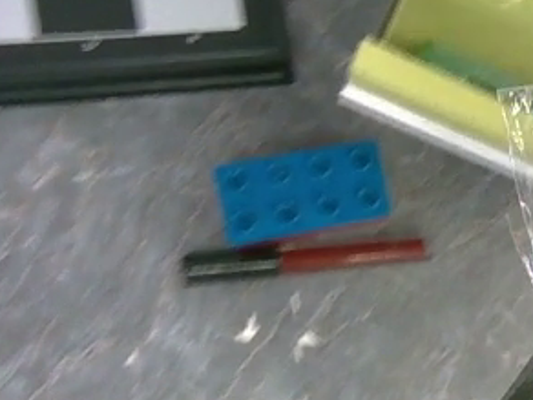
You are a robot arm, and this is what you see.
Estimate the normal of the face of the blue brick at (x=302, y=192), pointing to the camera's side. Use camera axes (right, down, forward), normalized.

(-0.11, -0.11, -0.99)

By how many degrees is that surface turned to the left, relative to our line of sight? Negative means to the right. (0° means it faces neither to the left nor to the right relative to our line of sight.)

4

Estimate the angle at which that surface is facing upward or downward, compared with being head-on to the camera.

Upward by 7°

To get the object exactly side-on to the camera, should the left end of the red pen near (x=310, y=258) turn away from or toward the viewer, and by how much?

Turn it toward the viewer by 3°

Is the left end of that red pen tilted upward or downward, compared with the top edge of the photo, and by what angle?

Downward by 5°

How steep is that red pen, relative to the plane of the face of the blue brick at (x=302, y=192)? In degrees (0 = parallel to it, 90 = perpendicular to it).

0°

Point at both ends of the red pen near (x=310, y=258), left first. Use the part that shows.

(x=181, y=269) and (x=427, y=247)

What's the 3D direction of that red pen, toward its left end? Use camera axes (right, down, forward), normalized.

(-0.99, 0.08, 0.10)

